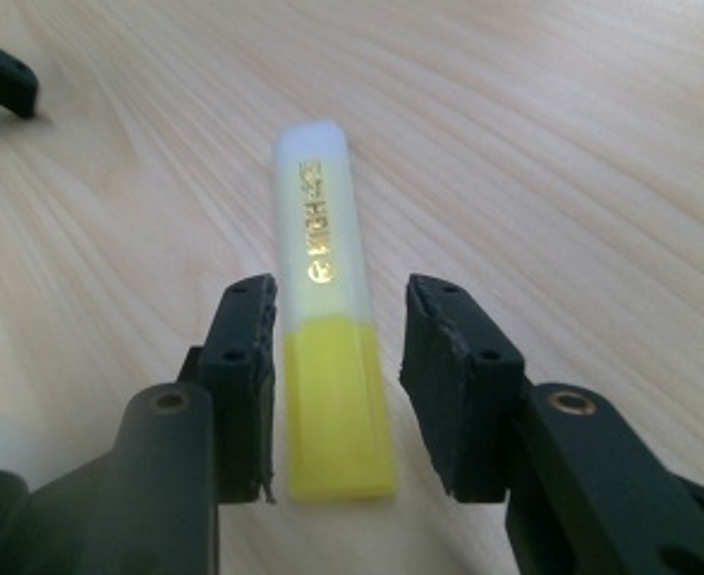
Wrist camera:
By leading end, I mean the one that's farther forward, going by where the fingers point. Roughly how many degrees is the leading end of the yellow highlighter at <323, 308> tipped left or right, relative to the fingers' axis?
3° left
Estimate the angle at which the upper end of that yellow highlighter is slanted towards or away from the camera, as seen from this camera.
39° away from the camera
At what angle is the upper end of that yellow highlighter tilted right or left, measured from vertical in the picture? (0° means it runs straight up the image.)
6° left
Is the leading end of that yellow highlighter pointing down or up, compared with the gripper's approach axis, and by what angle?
35° up
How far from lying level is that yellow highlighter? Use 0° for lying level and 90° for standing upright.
2°
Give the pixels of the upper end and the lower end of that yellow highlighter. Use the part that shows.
<305, 124> and <341, 499>
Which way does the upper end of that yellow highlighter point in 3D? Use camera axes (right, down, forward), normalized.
(-0.11, -0.80, 0.59)
